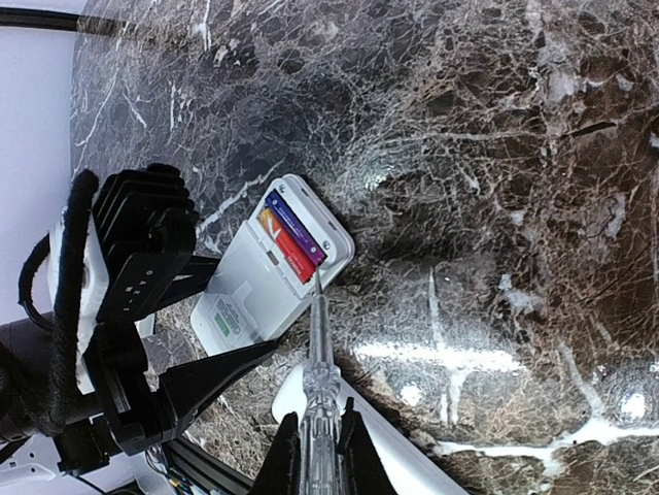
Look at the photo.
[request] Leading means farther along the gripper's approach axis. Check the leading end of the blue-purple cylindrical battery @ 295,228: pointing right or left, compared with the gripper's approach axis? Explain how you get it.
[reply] Ends: upper 268,193; lower 322,262
Axis, lower to upper (right, down, forward): [-0.60, -0.75, 0.28]
Fingers: [-0.02, -0.43, 0.90]
Result: left
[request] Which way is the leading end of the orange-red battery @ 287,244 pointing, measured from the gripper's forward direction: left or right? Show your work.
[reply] Ends: upper 261,211; lower 312,278
Axis, lower to upper (right, down, forward): [-0.60, -0.74, 0.30]
Fingers: [-0.02, -0.43, 0.90]
Result: left
